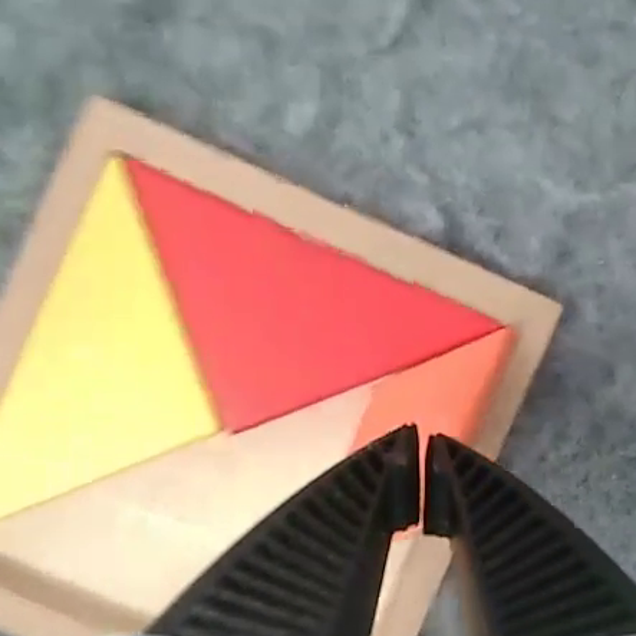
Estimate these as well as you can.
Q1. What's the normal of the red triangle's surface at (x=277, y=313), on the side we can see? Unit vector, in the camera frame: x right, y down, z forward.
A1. (-0.19, -0.03, -0.98)

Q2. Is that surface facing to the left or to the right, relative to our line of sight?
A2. left

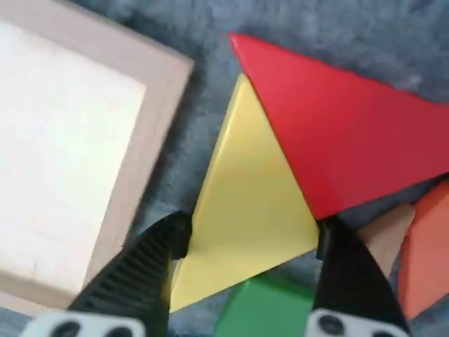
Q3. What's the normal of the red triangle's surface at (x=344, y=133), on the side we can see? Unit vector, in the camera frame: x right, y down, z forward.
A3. (-0.04, 0.42, -0.91)

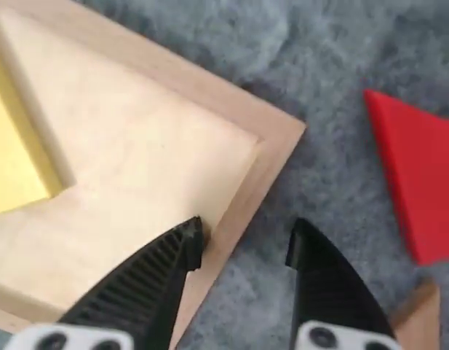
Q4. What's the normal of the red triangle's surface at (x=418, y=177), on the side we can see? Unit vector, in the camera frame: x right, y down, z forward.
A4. (0.05, 0.31, -0.95)

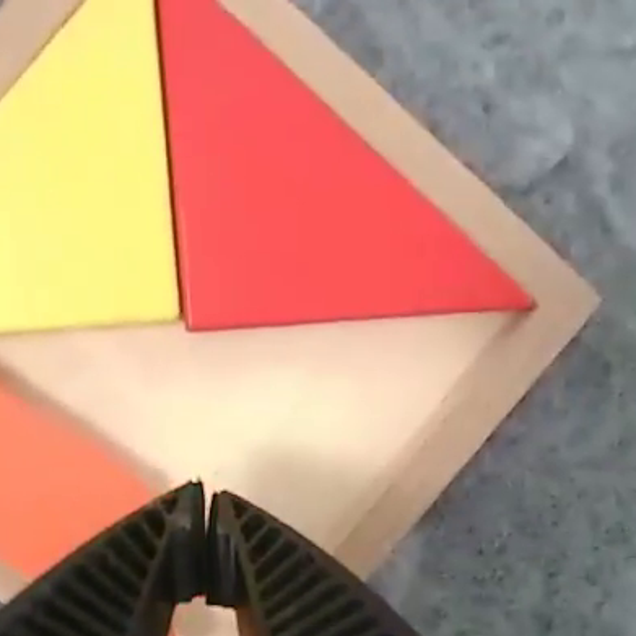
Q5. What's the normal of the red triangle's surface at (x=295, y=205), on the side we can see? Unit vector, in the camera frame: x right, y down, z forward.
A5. (0.22, -0.01, -0.97)

